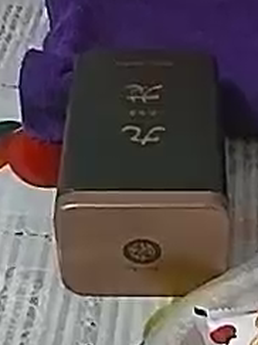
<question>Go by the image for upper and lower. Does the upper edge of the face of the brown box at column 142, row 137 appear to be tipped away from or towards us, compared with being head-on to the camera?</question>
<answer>Away from us</answer>
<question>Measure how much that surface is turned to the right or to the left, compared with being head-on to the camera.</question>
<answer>3° to the left</answer>
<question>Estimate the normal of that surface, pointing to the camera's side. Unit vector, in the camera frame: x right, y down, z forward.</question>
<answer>x=-0.04, y=-0.72, z=-0.69</answer>
